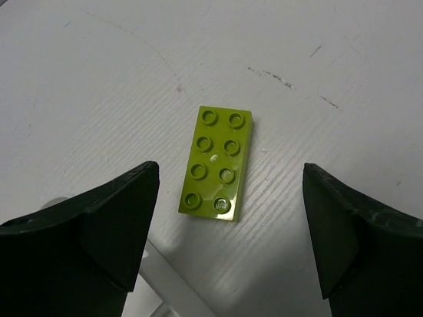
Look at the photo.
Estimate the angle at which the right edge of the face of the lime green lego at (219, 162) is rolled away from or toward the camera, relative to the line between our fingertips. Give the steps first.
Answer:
Normal (right, down, forward): x=-0.19, y=-0.21, z=-0.96
Line between the fingertips: x=0.99, y=0.01, z=-0.10
Result: 5° toward
